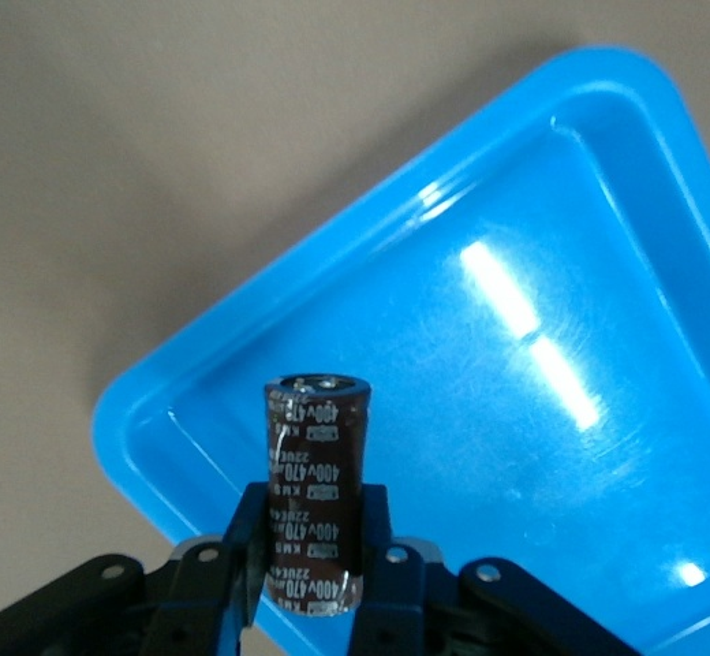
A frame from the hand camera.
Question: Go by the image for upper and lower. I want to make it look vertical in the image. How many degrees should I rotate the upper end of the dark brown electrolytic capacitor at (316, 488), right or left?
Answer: 0 degrees

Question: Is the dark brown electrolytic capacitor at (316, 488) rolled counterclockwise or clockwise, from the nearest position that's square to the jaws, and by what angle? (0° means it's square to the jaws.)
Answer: 1 degree clockwise

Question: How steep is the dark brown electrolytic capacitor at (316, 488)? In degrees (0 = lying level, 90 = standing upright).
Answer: 13 degrees

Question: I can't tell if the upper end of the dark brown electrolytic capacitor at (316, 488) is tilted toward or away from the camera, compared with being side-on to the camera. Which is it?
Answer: toward

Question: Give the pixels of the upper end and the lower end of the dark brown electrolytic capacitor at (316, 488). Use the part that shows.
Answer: (315, 375) and (316, 615)

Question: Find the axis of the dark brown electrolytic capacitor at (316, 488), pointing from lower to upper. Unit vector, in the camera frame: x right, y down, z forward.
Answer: [0.00, -1.00, -0.07]

